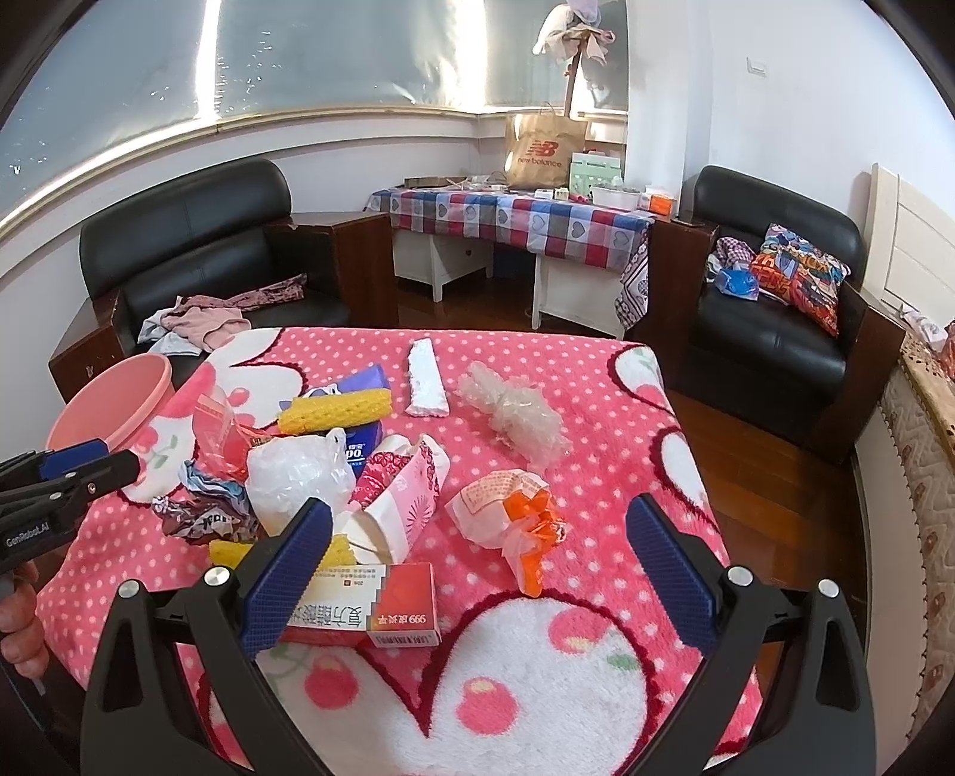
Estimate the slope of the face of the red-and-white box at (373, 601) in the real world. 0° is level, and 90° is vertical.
2 degrees
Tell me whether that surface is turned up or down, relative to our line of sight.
Up
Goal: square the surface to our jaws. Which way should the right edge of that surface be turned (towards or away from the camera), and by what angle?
Turn it towards the camera by 1 degree
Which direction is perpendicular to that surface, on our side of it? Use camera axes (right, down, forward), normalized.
(0.01, -0.83, -0.55)
